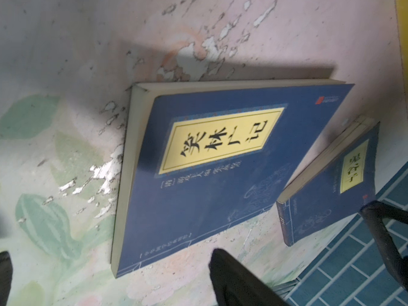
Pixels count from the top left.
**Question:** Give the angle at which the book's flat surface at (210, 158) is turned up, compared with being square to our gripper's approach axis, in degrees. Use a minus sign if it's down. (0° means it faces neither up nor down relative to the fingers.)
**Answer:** -5

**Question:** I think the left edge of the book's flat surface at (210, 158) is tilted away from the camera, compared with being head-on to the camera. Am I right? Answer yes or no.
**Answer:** No.

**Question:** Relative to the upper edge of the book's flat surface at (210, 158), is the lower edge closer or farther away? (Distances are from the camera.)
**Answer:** Farther away.

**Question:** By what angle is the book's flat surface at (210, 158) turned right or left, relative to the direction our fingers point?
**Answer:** 23 degrees right.

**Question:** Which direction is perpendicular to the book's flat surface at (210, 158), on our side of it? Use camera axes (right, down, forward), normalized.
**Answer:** [0.69, 0.52, -0.51]

